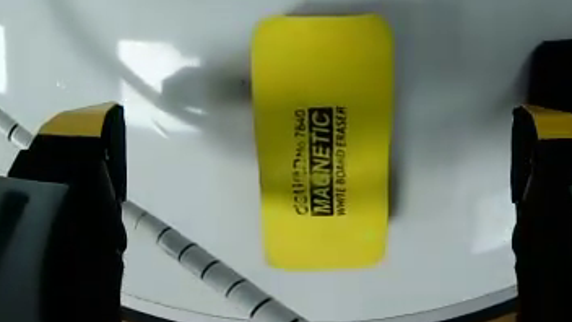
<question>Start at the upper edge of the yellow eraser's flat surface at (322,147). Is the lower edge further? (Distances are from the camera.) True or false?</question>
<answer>true</answer>
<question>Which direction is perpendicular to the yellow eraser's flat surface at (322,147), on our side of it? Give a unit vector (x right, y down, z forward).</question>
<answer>(-0.07, 0.38, -0.92)</answer>
